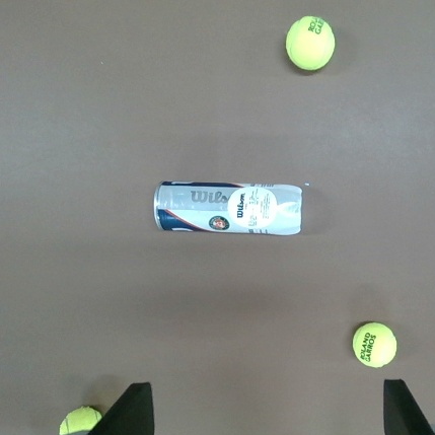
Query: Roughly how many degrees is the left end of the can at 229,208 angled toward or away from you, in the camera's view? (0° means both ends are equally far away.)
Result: 11° away from me
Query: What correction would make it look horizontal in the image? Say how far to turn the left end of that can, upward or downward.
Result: turn it 1° downward
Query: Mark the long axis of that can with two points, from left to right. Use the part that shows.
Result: 154,207 and 301,209
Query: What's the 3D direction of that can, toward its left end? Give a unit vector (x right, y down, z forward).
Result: (-0.98, -0.01, 0.21)
